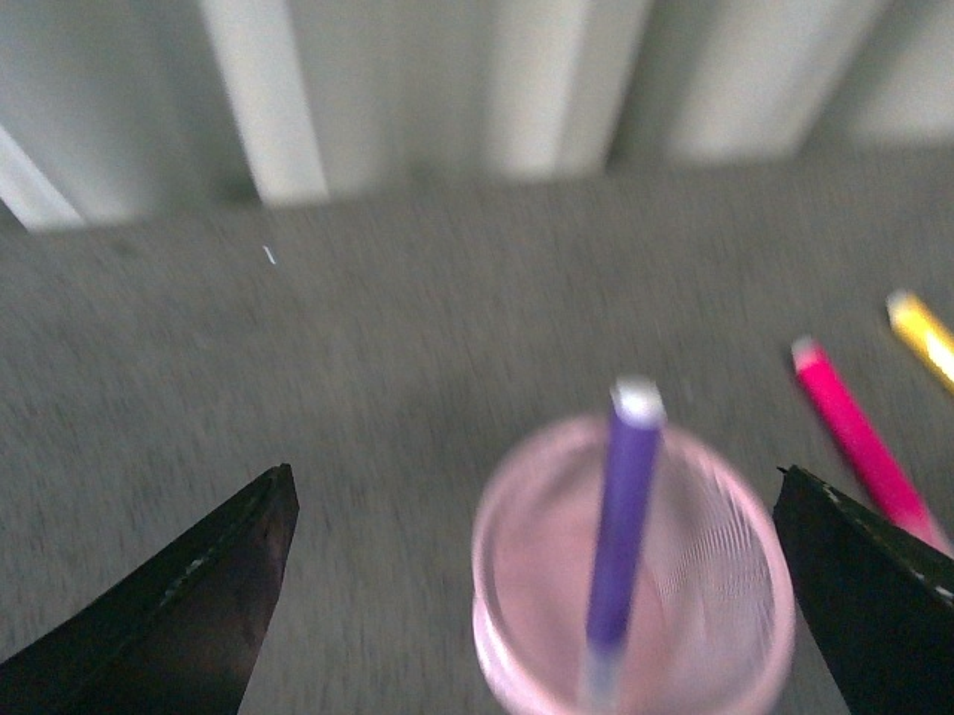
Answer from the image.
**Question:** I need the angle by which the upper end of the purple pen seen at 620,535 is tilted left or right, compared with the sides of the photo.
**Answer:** 8° right

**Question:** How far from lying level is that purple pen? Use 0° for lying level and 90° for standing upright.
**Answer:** 52°

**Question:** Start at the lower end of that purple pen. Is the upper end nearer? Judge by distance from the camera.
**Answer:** Yes

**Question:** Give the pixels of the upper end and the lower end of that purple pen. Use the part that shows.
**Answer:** 642,378 and 594,712

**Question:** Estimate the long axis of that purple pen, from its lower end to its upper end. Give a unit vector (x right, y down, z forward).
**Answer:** x=0.05, y=-0.96, z=-0.27

